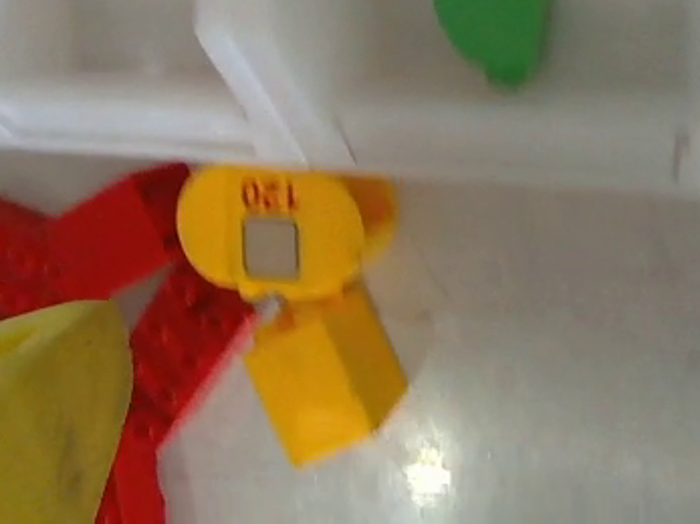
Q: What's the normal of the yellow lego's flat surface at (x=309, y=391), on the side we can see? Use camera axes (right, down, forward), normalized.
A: (-0.37, 0.25, -0.90)
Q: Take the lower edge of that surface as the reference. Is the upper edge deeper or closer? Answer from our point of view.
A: Closer
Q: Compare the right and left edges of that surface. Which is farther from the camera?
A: The left edge
